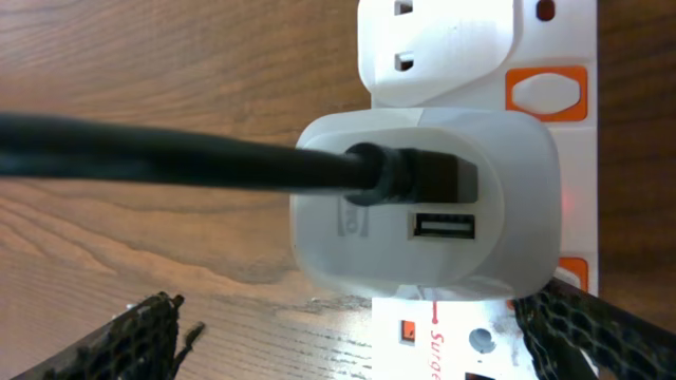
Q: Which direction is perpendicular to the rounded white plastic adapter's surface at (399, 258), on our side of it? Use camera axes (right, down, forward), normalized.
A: [-0.45, 0.03, -0.89]
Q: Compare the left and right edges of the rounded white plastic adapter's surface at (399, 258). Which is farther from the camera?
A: The left edge.
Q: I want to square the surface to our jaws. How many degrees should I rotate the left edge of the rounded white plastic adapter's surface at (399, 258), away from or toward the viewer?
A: Turn it 27 degrees toward the viewer.
